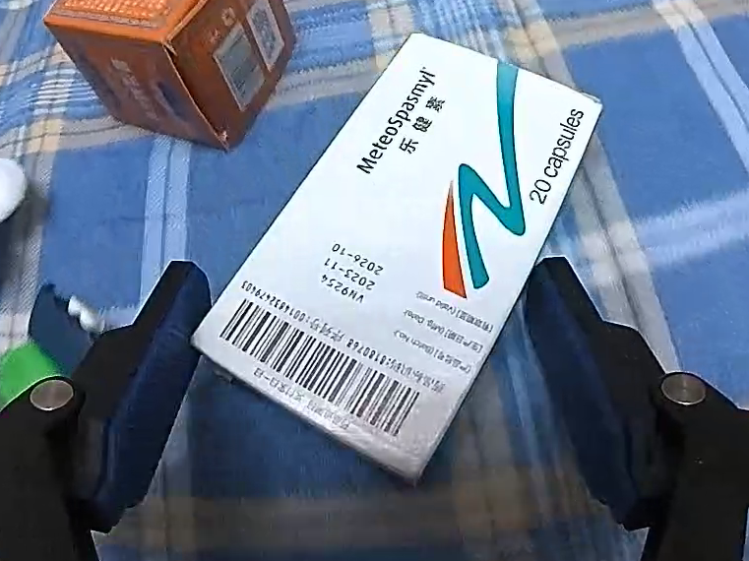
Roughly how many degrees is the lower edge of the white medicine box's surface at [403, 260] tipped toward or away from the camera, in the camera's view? 23° toward the camera.
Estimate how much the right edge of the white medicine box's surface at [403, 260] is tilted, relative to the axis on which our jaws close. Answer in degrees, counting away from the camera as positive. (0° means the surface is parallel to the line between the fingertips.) -4
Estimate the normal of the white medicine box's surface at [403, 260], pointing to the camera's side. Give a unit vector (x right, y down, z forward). [-0.07, -0.37, -0.93]
